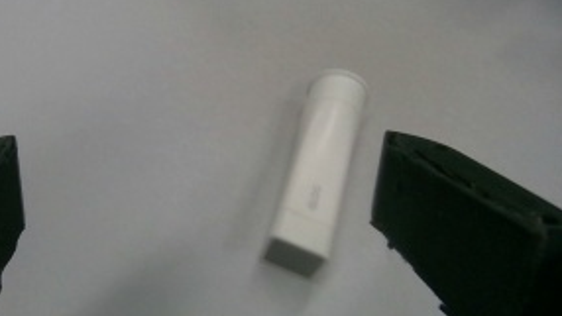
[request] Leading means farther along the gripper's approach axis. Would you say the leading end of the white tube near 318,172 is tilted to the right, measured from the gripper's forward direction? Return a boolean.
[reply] True
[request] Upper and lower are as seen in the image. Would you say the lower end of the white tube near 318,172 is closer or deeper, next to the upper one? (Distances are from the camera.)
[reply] Closer
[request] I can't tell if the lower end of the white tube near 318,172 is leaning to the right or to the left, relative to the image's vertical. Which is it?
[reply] Left
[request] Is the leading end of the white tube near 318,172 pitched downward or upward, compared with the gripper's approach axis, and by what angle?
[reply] 33° up
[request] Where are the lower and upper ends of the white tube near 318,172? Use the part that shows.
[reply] 292,271 and 344,72
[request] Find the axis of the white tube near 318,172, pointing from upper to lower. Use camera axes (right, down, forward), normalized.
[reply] (-0.24, 0.74, -0.63)
